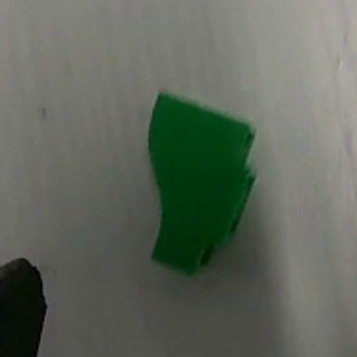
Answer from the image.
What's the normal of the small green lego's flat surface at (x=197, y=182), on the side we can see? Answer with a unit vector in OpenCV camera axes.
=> (-0.15, 0.06, -0.99)
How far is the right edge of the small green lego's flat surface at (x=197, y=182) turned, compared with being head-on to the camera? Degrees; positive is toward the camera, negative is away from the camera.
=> 7
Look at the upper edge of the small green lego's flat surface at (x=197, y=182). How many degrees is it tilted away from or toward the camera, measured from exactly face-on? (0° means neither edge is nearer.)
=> 4 degrees toward
